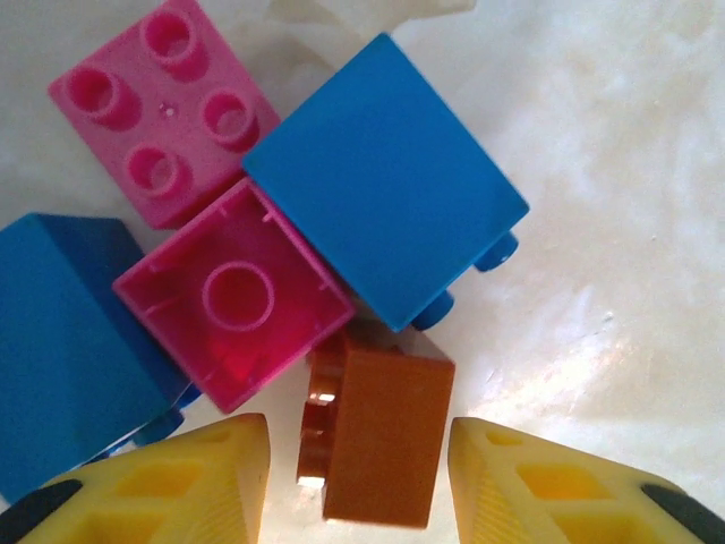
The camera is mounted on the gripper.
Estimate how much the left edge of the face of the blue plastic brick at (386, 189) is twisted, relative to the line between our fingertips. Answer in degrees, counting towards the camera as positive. 5
